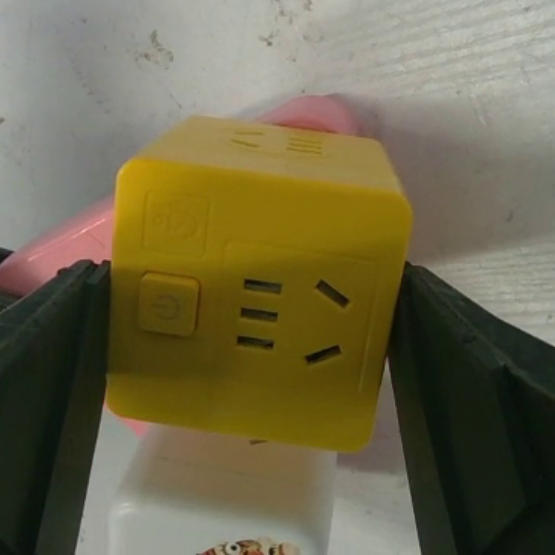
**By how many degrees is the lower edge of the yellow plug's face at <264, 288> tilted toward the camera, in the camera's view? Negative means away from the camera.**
-20

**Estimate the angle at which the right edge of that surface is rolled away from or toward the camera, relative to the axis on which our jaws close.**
toward by 7 degrees

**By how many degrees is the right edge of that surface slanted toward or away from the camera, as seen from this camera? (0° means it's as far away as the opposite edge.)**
toward by 7 degrees

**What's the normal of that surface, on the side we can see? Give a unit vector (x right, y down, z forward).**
(-0.09, 0.33, -0.94)

